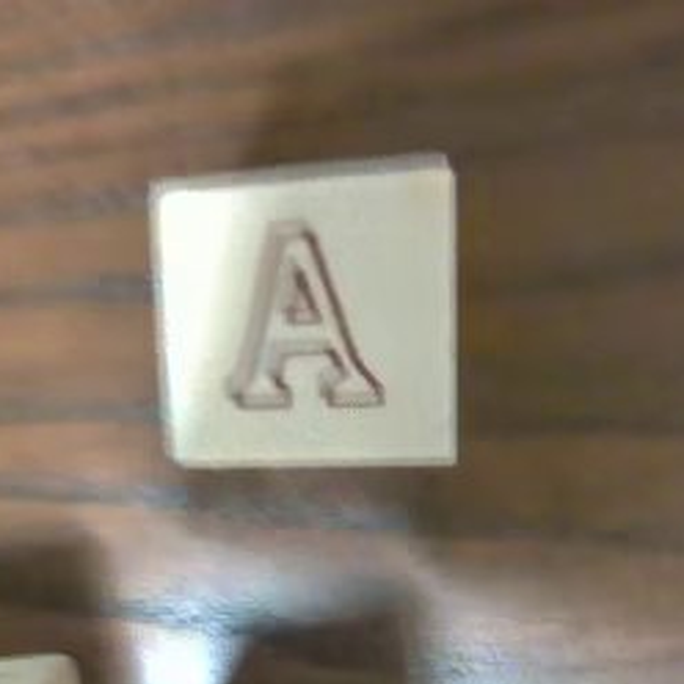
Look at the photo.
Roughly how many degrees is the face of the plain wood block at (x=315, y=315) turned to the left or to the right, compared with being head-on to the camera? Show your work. Normal (right, down, forward): x=-0.07, y=0.05, z=-1.00
Result: To the left by 6°
